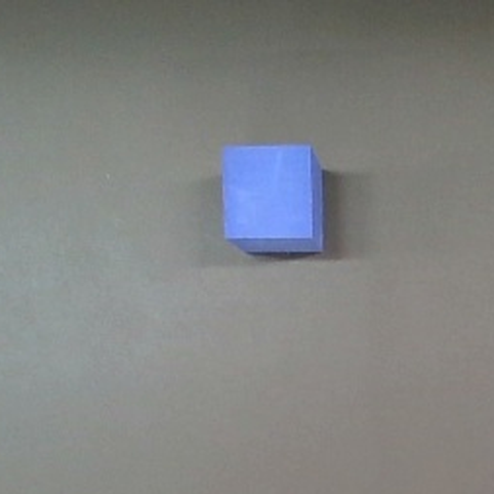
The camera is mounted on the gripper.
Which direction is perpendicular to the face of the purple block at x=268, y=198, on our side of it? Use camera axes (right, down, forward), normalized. x=-0.20, y=-0.15, z=-0.97
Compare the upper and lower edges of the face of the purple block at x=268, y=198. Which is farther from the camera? upper
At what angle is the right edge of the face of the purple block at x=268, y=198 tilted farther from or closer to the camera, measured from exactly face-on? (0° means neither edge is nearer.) 10° closer
